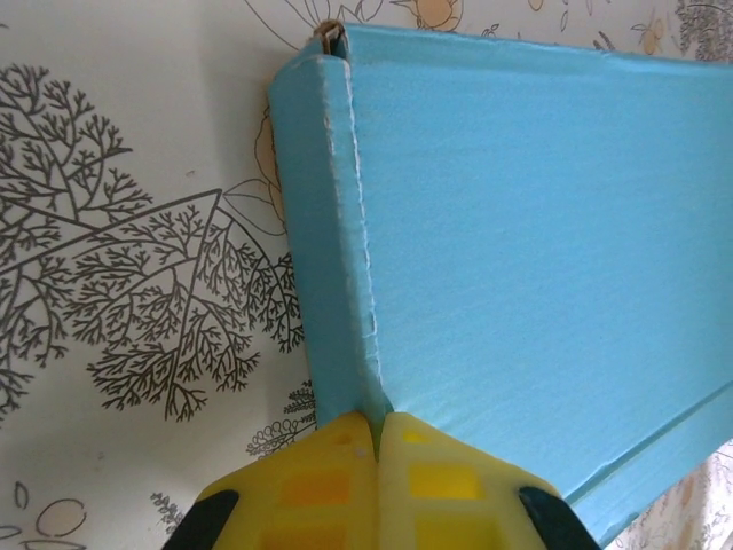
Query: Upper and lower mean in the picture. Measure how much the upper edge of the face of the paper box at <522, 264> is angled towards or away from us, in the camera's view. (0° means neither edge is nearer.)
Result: Towards by 6°.
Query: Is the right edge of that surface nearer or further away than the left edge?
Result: Further away.
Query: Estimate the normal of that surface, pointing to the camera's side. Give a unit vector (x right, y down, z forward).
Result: x=0.53, y=0.08, z=-0.85
